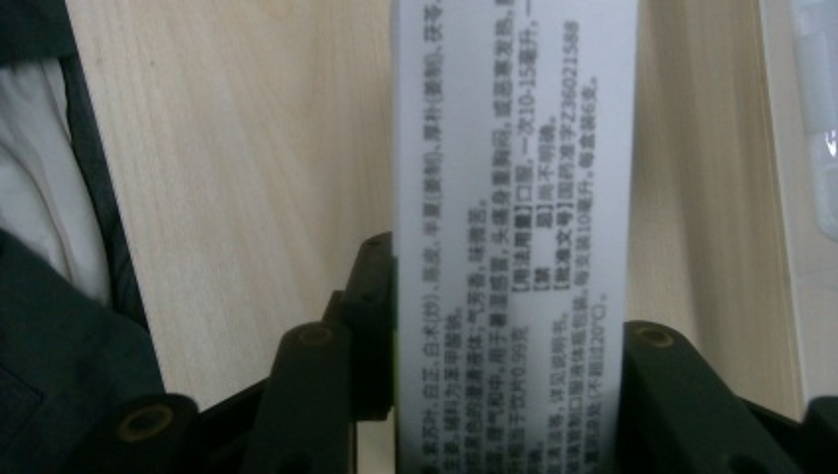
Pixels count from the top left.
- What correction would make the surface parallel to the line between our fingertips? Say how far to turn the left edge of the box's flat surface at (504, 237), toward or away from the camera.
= turn it away from the camera by 4 deg
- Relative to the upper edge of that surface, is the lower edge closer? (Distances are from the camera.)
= nope
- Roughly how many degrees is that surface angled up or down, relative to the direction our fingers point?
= up by 8 deg
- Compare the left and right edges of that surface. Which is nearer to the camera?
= left
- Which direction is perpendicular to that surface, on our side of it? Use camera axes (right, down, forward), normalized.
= (0.07, 0.17, -0.98)
